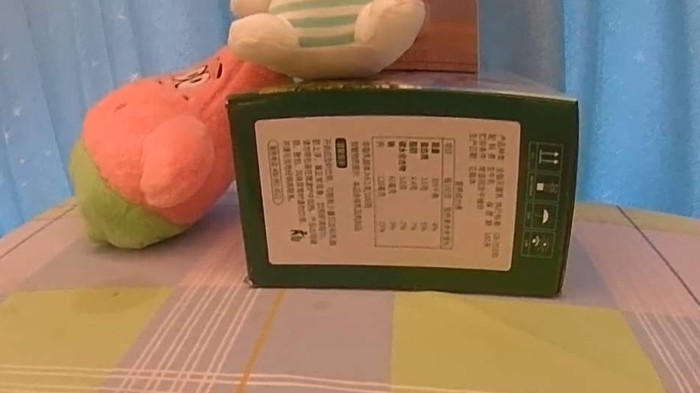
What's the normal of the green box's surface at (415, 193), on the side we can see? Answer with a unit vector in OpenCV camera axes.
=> x=-0.11, y=0.26, z=-0.96
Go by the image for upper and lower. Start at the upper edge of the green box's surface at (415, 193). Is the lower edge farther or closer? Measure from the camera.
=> Farther
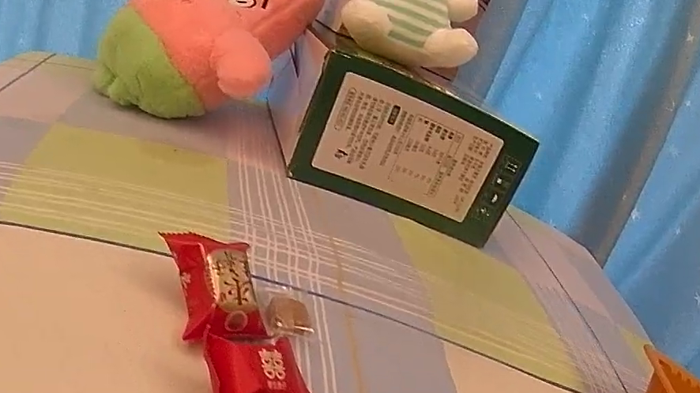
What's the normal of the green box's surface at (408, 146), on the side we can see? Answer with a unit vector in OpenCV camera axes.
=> x=0.17, y=0.38, z=-0.91
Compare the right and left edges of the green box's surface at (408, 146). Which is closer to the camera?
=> The left edge
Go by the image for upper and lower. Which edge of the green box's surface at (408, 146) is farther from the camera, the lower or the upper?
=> The lower edge
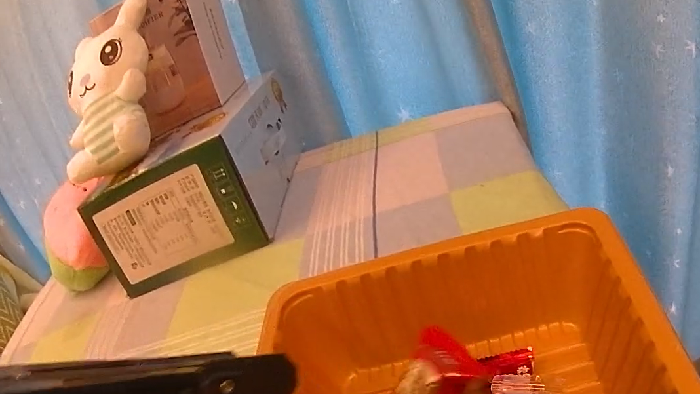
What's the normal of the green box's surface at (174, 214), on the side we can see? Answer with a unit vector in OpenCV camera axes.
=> x=-0.05, y=0.43, z=-0.90
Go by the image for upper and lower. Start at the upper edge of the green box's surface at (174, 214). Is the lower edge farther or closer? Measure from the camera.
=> Farther
